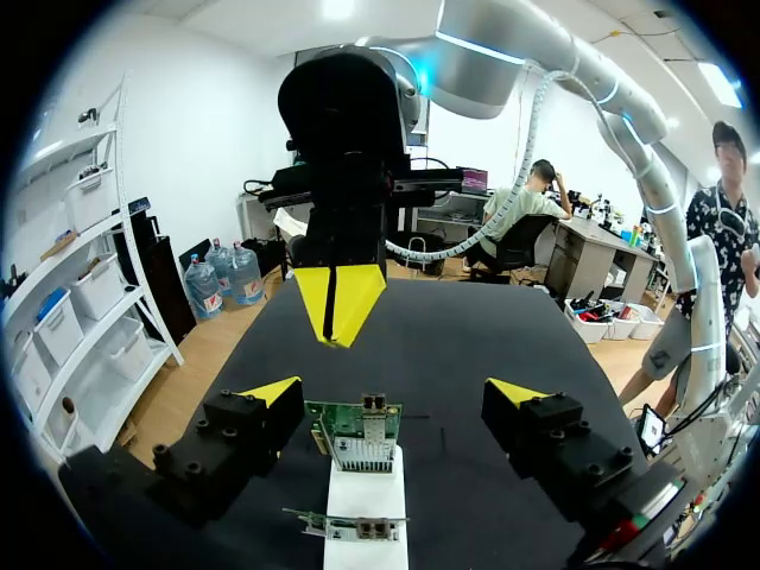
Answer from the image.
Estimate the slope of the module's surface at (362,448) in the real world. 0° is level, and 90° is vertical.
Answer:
88°.
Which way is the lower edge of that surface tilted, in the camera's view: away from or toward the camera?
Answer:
Away.
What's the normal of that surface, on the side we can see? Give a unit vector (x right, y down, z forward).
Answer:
(0.00, 0.46, -0.89)
